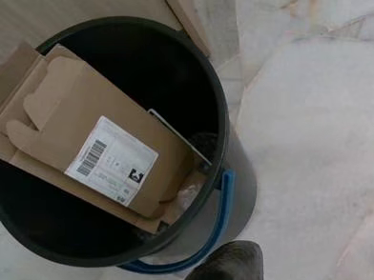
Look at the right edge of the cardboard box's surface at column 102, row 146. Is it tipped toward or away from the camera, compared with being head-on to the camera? Away
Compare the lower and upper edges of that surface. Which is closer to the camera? Upper
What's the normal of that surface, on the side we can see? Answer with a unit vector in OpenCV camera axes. [0.61, 0.15, -0.78]
